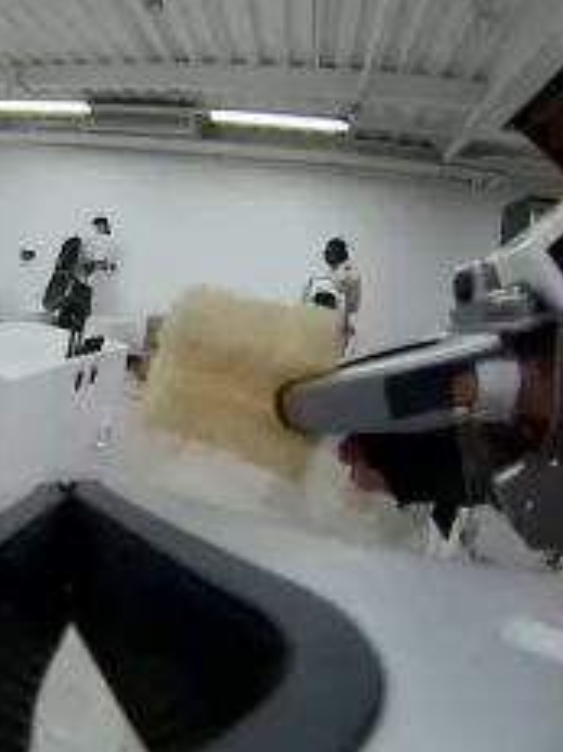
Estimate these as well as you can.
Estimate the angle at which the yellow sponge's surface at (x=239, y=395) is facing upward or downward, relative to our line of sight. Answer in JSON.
{"direction": "none", "degrees": 0}

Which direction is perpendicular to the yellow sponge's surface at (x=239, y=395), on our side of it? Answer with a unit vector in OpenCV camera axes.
(0.13, -0.03, -0.99)

